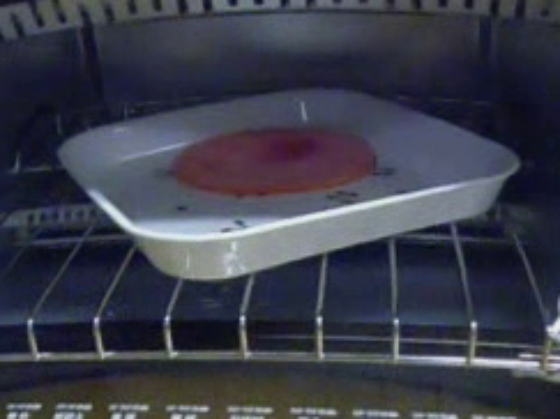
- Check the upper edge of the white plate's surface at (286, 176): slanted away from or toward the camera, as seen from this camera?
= away
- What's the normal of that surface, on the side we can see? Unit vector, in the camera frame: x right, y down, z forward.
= [-0.02, -0.85, -0.53]
